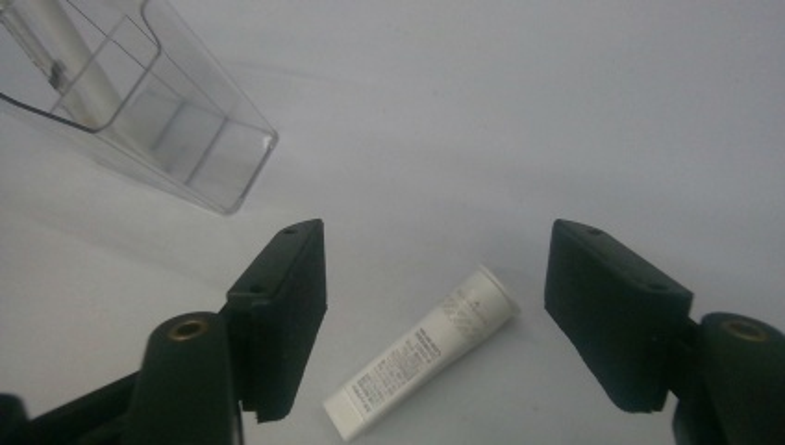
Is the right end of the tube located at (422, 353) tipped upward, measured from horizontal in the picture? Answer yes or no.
yes

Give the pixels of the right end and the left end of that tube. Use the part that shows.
(505, 286) and (333, 423)

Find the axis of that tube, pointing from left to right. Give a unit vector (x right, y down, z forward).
[0.78, -0.62, 0.02]

